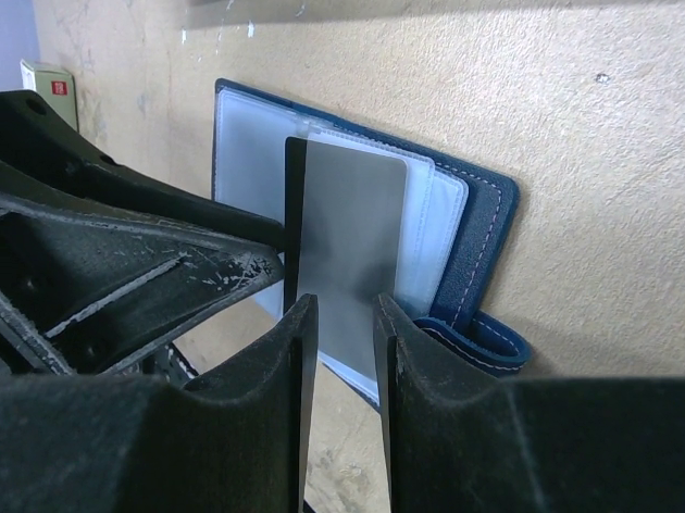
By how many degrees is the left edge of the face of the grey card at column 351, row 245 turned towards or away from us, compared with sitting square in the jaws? 40° away from us.
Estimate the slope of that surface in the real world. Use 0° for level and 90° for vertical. 7°.
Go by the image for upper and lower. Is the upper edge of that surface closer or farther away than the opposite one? Closer.
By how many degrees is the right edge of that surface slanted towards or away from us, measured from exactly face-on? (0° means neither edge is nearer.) 41° towards us.
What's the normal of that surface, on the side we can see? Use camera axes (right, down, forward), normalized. x=-0.66, y=0.24, z=-0.71
